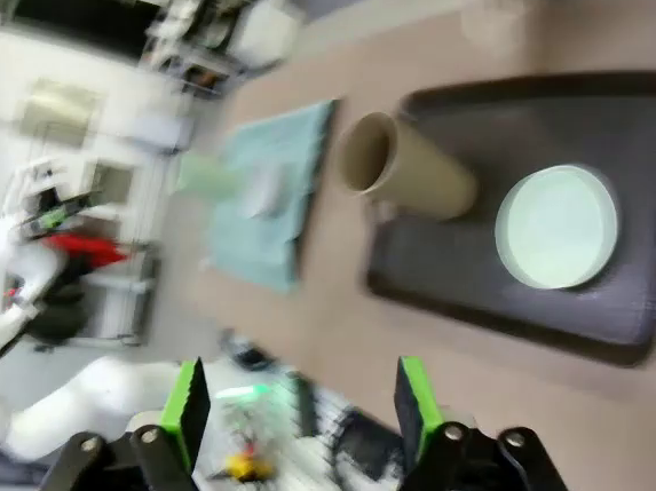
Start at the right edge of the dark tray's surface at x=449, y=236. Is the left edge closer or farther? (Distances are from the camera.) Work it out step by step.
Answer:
Normal (right, down, forward): (-0.75, -0.16, -0.64)
Result: farther
